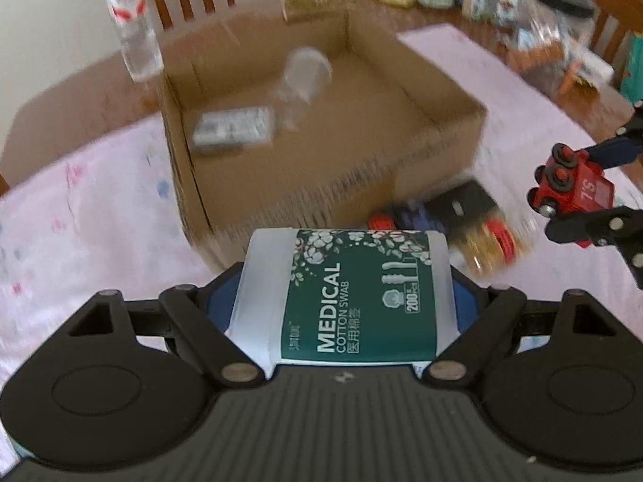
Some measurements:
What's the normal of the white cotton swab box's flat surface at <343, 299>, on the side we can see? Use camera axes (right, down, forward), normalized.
(-0.07, -0.52, -0.85)
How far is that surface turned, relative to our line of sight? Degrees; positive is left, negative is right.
1
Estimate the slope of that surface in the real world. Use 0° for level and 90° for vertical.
1°
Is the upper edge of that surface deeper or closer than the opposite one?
deeper
